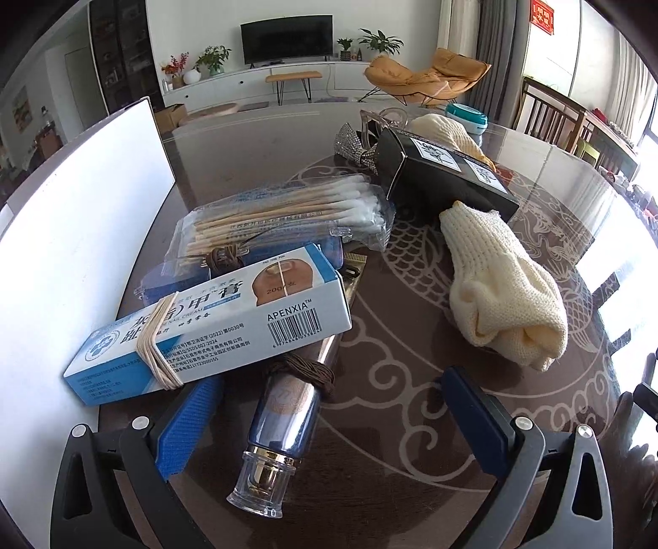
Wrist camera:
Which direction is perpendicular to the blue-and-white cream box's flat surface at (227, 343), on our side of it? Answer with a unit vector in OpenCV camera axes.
(0.21, 0.26, -0.94)
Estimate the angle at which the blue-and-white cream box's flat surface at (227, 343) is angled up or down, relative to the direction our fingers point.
Down by 4°.
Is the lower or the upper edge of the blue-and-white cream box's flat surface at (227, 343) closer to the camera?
The upper edge.
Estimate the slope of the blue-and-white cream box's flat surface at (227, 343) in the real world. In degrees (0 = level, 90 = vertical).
55°.
